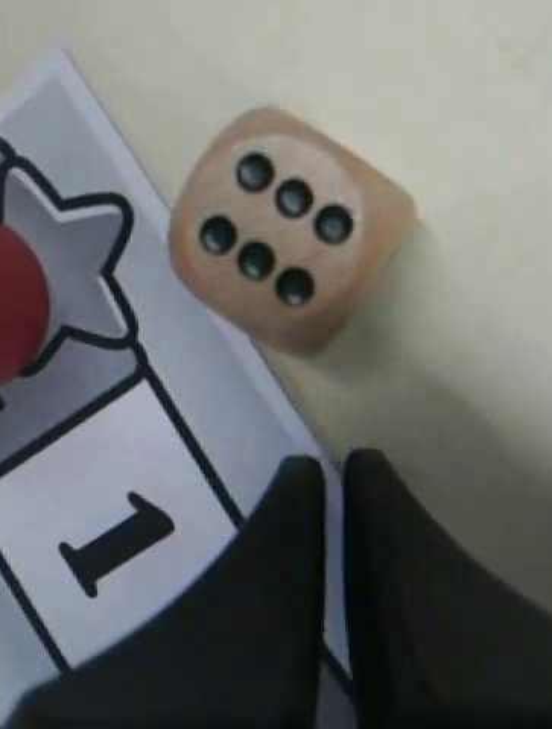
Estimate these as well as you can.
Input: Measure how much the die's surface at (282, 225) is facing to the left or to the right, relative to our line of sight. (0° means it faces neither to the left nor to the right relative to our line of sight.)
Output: To the left by 12°.
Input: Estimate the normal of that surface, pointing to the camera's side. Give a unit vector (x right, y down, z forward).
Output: [-0.21, 0.12, -0.97]
